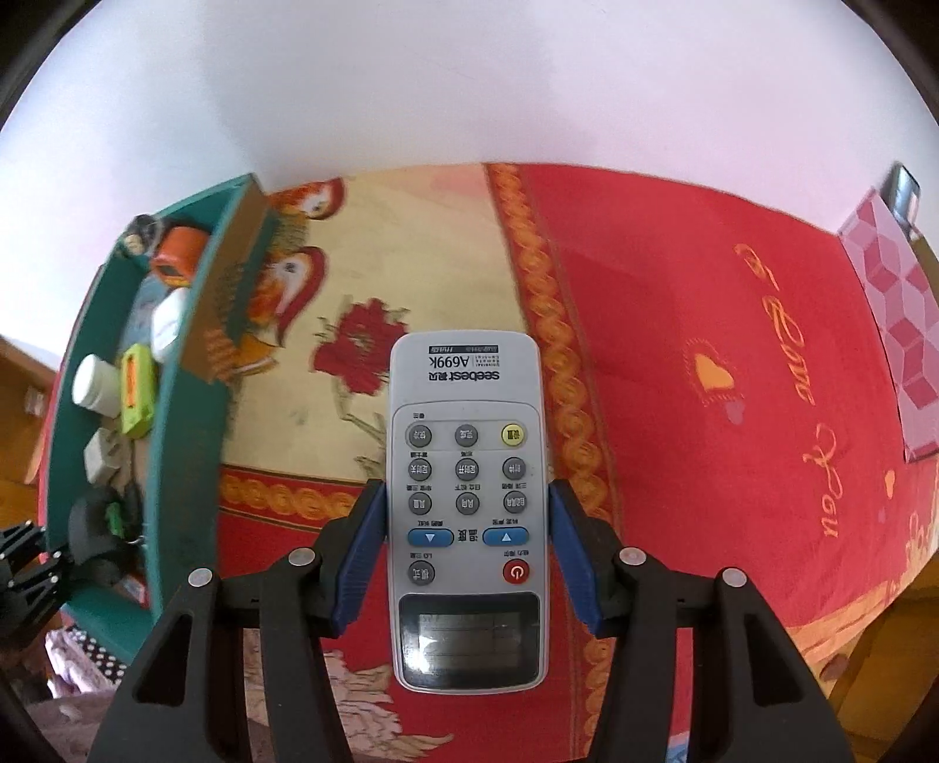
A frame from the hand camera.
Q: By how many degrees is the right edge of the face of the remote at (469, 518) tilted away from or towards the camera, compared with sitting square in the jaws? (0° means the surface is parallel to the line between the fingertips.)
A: towards by 1 degree
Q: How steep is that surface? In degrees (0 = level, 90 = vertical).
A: 4 degrees
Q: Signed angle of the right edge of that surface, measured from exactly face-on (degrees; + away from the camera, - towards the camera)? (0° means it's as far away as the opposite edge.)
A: -1
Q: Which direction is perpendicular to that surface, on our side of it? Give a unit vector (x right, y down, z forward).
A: [-0.01, -0.30, -0.95]
